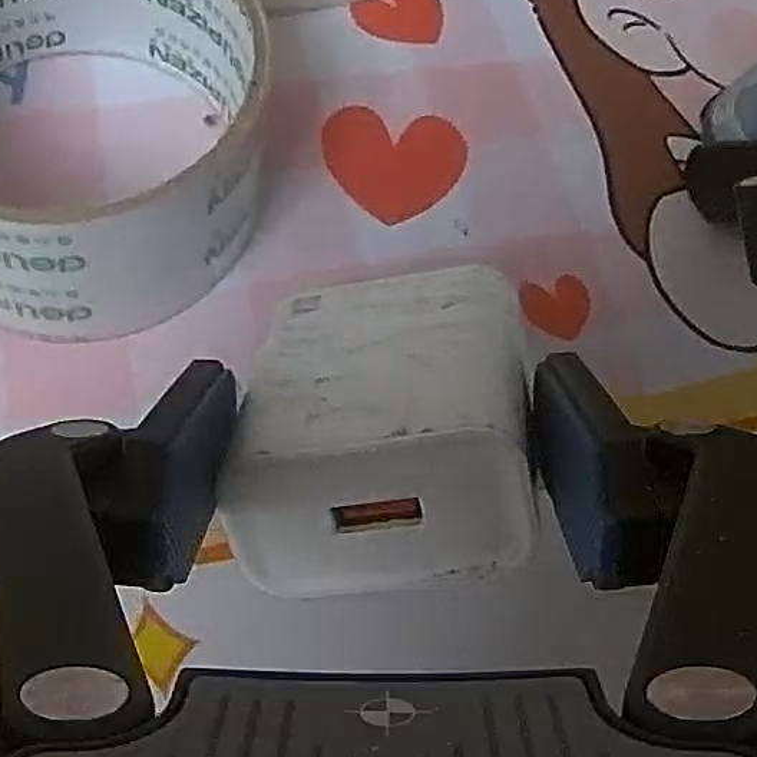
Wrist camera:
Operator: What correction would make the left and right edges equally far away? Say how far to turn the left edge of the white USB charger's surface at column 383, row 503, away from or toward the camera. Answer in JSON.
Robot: {"turn": "toward", "degrees": 4}
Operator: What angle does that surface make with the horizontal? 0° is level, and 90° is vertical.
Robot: 53°.
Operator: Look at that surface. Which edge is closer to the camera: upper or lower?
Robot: Upper.
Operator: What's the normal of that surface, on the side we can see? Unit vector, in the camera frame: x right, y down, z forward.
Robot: x=-0.06, y=0.45, z=-0.89
